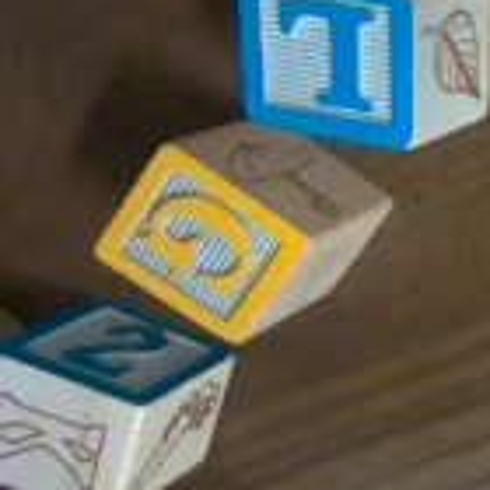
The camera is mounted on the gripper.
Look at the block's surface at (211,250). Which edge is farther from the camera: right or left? the left edge
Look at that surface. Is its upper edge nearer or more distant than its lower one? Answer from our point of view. nearer
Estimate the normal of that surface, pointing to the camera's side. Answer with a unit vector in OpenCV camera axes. (-0.54, 0.30, -0.78)
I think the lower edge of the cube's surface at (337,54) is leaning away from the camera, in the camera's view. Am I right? yes
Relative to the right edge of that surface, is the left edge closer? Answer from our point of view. no
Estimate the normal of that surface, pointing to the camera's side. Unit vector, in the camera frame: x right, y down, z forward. (-0.55, 0.28, -0.78)
